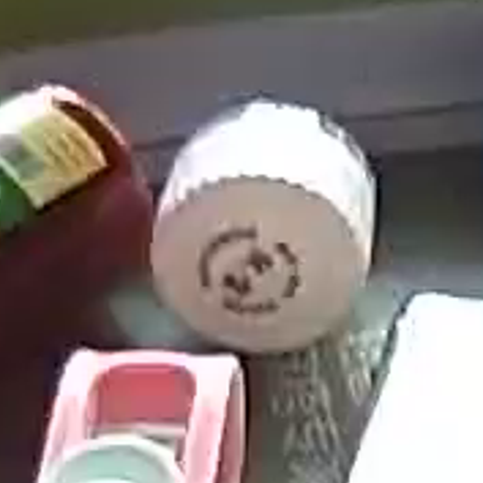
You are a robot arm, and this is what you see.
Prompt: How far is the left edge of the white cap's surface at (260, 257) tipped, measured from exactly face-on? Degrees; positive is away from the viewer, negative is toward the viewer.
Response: 6

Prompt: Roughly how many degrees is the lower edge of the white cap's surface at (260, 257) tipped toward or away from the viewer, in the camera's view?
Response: away by 31°

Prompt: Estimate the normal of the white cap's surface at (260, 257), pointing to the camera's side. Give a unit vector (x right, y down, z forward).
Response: x=-0.10, y=0.50, z=-0.86

